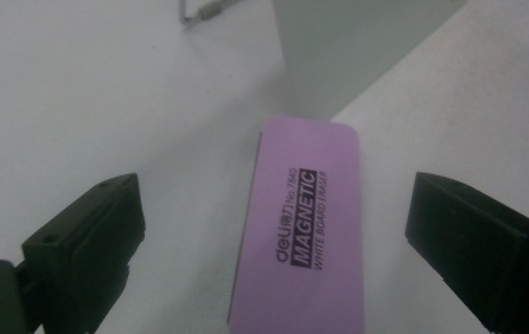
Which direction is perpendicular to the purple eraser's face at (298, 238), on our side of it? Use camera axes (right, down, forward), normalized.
x=0.06, y=-0.49, z=-0.87

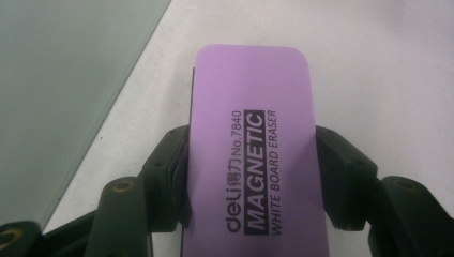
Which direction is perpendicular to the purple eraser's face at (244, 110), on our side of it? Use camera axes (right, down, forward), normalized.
x=0.04, y=-0.27, z=-0.96

